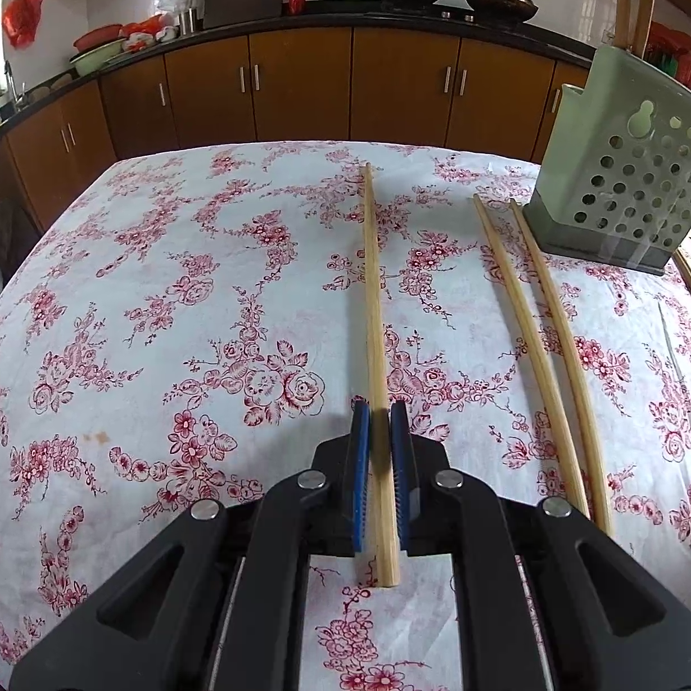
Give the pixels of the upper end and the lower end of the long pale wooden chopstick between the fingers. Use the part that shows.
(367, 164) and (388, 586)
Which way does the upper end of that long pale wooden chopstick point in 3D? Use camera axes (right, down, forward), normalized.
[0.01, -0.81, 0.58]
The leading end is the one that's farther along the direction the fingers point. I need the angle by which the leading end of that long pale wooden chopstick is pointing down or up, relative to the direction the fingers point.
up by 36°
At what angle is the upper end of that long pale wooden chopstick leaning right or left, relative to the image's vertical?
left by 3°
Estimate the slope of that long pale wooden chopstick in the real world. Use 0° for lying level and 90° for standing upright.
1°
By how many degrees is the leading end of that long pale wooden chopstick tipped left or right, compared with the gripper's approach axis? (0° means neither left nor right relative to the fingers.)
left by 3°
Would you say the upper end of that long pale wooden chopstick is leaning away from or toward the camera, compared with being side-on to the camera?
away
